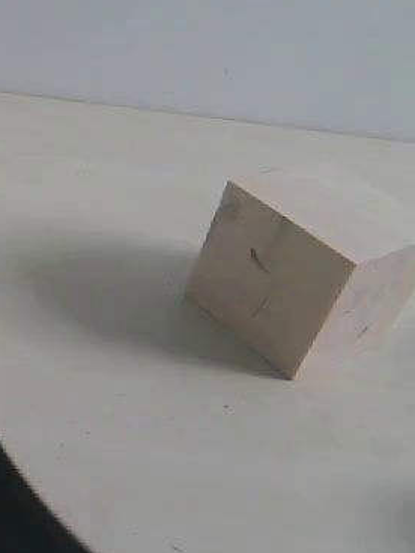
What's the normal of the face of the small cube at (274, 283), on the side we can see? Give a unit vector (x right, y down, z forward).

x=-0.67, y=0.23, z=-0.71

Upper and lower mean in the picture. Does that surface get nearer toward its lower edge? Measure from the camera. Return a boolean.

false

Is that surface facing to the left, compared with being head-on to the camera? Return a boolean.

true

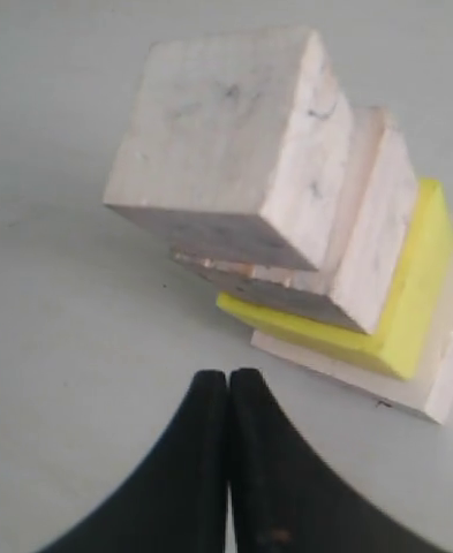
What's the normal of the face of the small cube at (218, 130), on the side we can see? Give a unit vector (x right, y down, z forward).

x=-0.42, y=-0.26, z=-0.87

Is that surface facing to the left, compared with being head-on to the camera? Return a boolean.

true

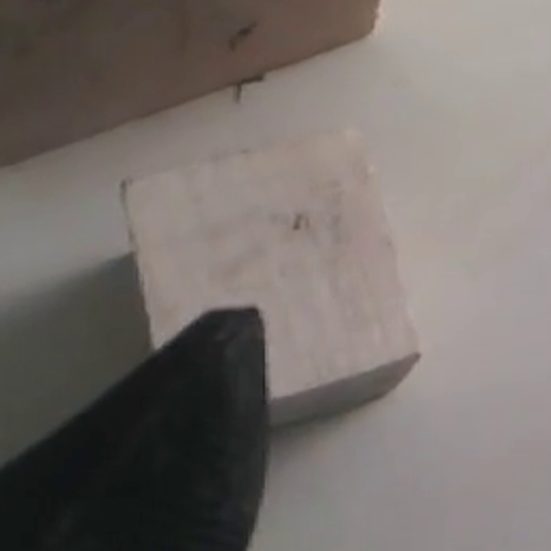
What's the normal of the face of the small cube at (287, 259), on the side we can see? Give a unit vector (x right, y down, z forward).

x=-0.01, y=-0.26, z=-0.96

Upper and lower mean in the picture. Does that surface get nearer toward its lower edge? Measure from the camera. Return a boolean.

true

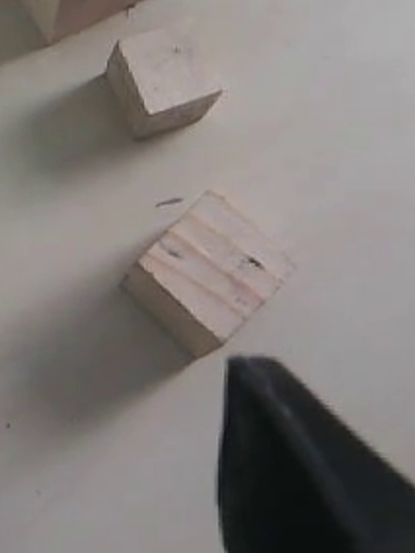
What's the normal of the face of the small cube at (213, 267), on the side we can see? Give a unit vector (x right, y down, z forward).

x=0.24, y=-0.21, z=-0.95

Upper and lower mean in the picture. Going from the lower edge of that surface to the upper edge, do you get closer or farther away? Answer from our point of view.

farther away

